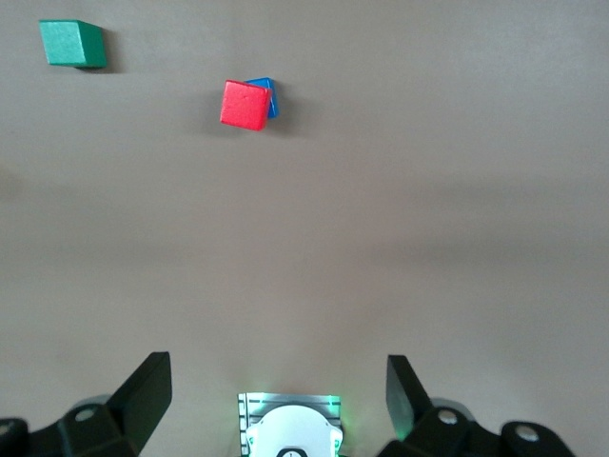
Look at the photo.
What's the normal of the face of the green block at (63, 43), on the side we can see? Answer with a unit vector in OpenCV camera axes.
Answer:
[-0.03, 0.37, -0.93]
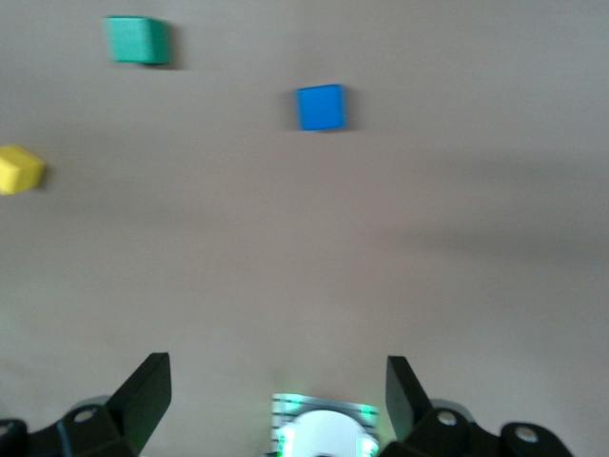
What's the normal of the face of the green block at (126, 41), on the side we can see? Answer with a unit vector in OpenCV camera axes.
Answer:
[-0.14, 0.44, -0.89]
